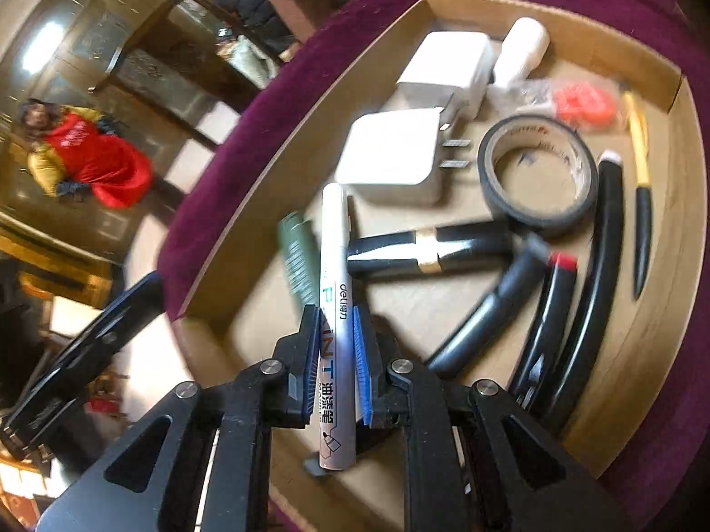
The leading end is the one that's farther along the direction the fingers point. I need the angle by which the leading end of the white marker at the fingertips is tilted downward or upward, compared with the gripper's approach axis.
up by 49°

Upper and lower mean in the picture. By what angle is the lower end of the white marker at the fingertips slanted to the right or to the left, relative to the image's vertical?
0°

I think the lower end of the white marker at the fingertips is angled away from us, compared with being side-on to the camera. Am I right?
nope

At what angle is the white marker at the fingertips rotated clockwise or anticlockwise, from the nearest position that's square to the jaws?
0°

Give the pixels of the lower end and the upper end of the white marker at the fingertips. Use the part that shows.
(337,469) and (335,183)

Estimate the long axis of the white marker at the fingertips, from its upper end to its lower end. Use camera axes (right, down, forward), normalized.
(0.03, 0.94, -0.35)

